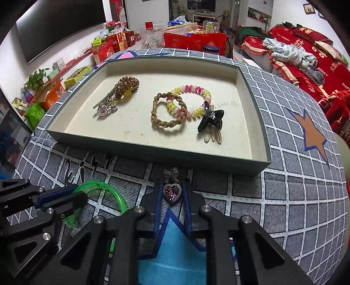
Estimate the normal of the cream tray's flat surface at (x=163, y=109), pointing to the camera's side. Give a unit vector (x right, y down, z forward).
(-0.01, -0.55, -0.83)
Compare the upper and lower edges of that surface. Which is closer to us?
lower
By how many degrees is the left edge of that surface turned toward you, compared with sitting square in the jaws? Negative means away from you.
-2
